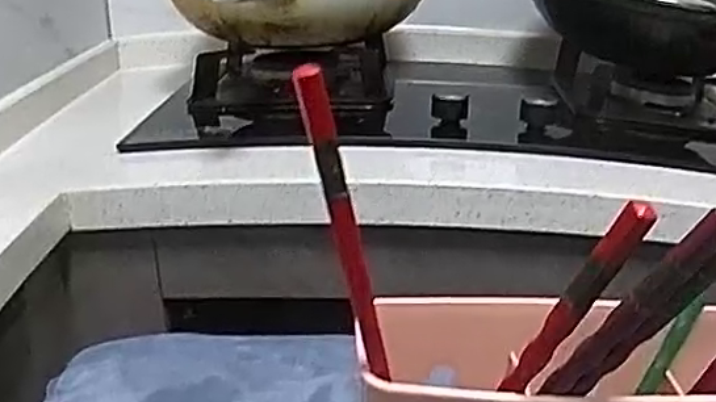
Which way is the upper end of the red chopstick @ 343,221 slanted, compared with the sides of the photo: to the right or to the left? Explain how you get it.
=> Ends: upper 304,64; lower 381,381
Result: left
